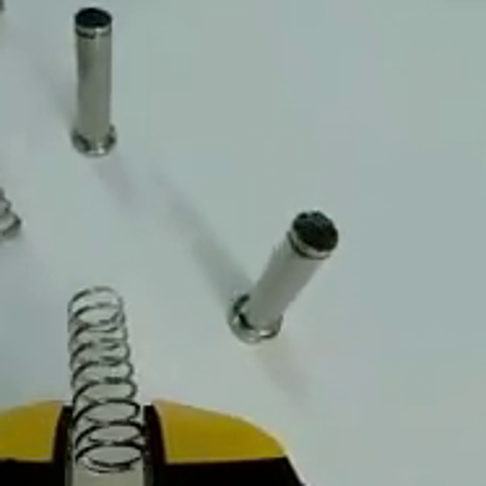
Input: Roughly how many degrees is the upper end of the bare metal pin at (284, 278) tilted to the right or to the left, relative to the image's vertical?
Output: 34° right.
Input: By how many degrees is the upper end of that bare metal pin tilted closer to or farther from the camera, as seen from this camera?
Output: 56° closer.
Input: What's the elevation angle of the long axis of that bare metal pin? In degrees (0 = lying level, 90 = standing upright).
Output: 86°.
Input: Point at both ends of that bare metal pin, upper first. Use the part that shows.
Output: (325, 215) and (241, 339)
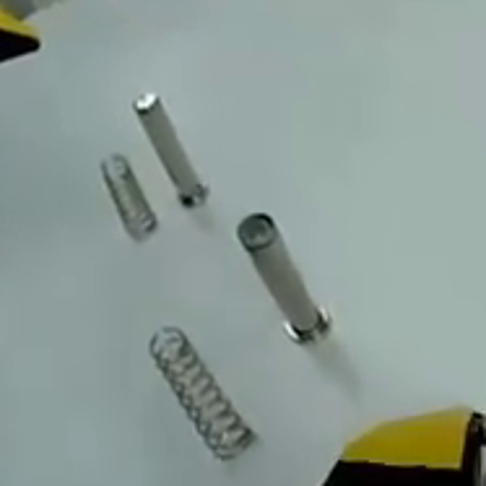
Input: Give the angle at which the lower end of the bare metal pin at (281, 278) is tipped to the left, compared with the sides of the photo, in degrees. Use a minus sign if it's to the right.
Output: -28
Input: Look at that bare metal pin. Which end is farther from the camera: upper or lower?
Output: Lower.
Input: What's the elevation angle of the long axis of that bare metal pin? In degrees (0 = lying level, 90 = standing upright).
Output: 89°.
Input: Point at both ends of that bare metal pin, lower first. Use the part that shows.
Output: (315, 338) and (250, 216)
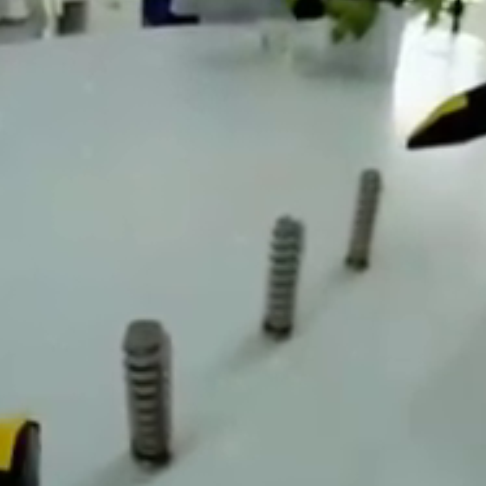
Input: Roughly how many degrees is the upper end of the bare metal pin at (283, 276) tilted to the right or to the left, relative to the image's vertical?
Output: 7° right.
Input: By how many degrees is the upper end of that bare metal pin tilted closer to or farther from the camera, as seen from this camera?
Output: 33° closer.
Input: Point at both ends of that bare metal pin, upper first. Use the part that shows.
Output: (290, 217) and (276, 336)
